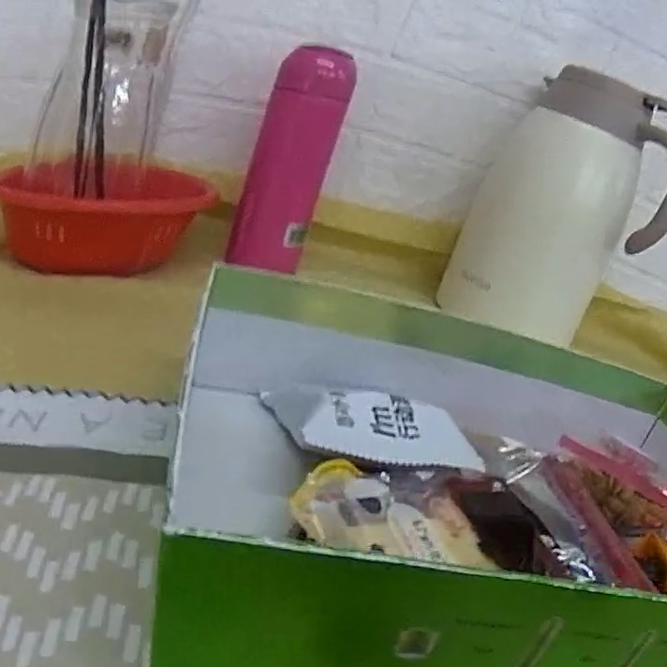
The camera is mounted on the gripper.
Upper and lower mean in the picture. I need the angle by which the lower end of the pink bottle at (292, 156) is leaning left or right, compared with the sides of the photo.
left by 17 degrees
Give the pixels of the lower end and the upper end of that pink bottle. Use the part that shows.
(260, 270) and (329, 46)
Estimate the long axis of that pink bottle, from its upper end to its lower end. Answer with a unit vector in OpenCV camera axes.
x=-0.25, y=0.92, z=0.29
